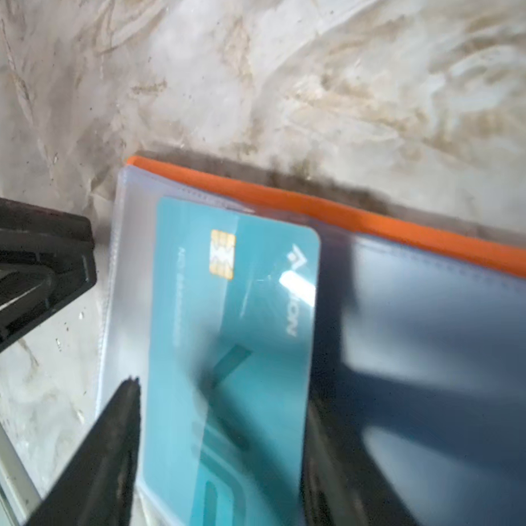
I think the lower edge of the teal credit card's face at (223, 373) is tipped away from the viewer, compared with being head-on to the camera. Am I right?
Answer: Yes.
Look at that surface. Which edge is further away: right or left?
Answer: Left.
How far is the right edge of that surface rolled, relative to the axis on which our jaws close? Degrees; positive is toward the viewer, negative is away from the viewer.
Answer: 41
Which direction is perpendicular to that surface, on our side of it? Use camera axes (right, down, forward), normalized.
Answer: x=-0.56, y=0.18, z=-0.81
